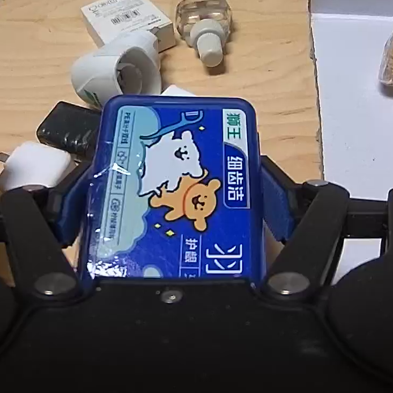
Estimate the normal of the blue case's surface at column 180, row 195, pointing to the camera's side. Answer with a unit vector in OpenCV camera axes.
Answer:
[0.06, -0.34, -0.94]
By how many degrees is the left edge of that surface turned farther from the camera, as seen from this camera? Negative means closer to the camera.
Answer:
-2
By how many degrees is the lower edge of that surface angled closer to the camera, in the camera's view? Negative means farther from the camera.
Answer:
20
